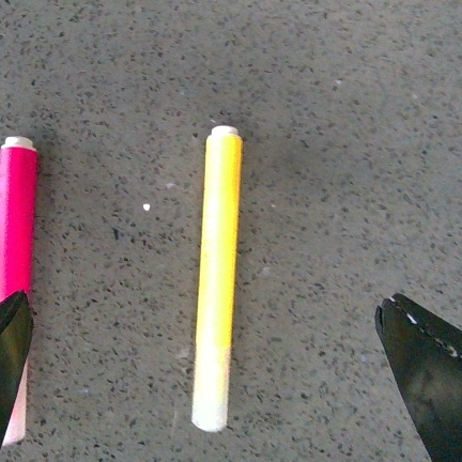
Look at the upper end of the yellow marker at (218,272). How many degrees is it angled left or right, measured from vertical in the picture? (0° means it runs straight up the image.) right by 3 deg
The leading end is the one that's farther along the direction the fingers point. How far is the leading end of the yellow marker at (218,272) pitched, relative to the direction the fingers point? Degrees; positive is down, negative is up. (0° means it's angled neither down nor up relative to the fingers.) -55
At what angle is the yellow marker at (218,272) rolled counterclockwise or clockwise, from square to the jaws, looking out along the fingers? clockwise by 3 deg
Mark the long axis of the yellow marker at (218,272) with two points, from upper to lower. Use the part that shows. (226,126) and (209,431)
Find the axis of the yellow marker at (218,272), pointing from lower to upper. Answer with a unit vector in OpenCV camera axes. [0.06, -1.00, 0.04]
